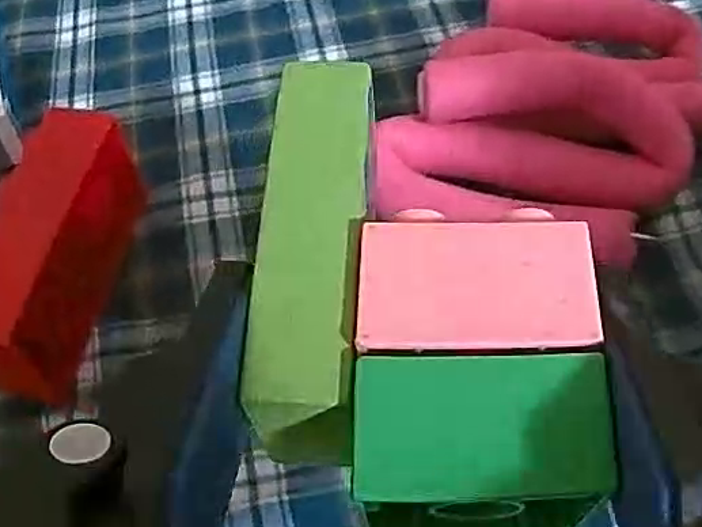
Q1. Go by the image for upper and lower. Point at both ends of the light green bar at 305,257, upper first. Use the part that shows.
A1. 333,59 and 282,455

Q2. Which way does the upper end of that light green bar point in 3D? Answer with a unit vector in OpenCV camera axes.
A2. (0.08, -0.86, 0.50)

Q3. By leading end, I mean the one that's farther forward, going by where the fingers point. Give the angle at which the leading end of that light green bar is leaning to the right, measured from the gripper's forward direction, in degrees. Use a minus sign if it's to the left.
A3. 3

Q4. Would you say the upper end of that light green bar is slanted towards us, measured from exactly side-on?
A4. no

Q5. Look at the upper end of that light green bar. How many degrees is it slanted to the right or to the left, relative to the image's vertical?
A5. right by 7 deg

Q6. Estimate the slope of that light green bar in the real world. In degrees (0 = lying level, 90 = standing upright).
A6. 2 deg

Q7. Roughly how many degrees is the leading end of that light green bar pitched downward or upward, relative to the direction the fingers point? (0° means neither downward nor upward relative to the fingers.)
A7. up by 31 deg

